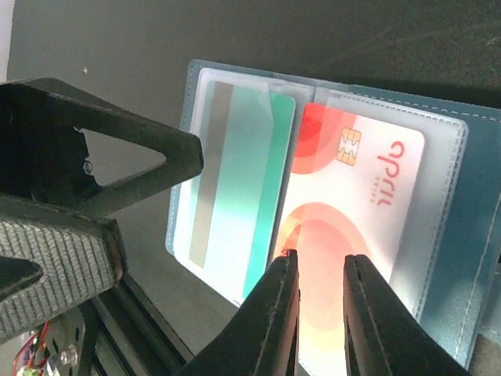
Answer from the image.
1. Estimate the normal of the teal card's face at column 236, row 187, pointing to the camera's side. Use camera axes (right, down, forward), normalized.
(-0.76, 0.07, -0.65)
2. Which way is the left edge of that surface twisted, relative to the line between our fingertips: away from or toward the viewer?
away from the viewer
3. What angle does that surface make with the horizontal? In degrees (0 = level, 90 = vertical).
1 degree
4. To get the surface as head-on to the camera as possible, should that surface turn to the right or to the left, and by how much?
turn it 51 degrees to the right
